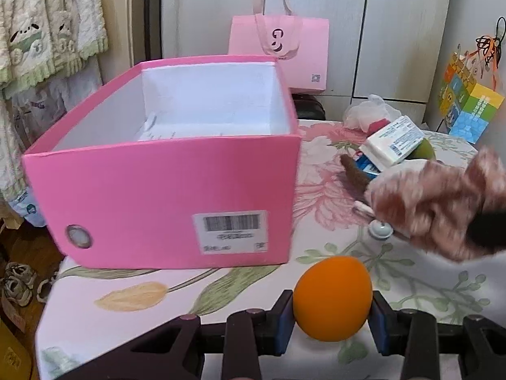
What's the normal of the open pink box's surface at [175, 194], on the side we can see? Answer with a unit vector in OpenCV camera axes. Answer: [0.00, 0.58, -0.82]
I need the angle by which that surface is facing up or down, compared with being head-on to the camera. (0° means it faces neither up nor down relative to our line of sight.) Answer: down by 37°
